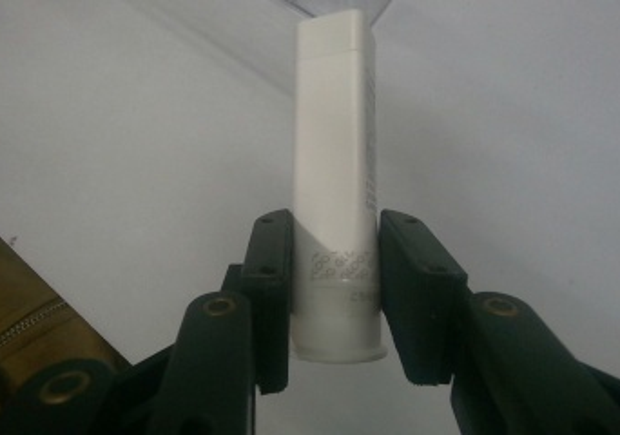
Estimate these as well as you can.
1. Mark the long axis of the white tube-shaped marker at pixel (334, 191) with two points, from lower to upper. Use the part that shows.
(337, 362) and (330, 11)
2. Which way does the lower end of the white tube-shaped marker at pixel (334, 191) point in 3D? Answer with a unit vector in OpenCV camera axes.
x=0.01, y=0.99, z=-0.10
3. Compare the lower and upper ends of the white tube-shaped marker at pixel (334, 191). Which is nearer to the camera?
lower
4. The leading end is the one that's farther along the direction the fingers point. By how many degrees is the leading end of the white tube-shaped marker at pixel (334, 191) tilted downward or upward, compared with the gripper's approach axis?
up by 66°
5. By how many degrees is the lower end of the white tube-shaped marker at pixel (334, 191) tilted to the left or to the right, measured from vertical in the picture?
right by 1°
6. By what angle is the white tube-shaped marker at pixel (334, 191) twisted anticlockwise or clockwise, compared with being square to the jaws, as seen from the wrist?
anticlockwise by 1°
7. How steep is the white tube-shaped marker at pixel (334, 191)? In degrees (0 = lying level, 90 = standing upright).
3°
